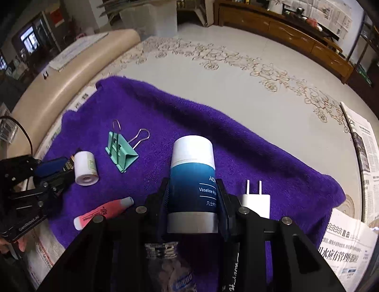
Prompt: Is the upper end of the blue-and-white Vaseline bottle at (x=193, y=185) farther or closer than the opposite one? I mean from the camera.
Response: Farther.

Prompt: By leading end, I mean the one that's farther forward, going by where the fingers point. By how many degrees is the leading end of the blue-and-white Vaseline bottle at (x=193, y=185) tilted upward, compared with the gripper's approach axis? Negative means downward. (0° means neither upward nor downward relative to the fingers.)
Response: 43

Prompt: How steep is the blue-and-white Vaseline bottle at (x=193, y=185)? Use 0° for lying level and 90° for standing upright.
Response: 6 deg.

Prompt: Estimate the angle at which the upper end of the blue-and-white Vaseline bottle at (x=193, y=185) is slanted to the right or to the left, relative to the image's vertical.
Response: 1 deg to the right.

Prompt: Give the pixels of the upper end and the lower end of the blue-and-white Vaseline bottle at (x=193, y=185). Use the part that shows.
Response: (x=193, y=135) and (x=192, y=234)

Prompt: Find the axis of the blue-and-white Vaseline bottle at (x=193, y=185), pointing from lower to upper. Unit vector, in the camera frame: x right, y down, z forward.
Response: x=0.03, y=-0.85, z=0.53

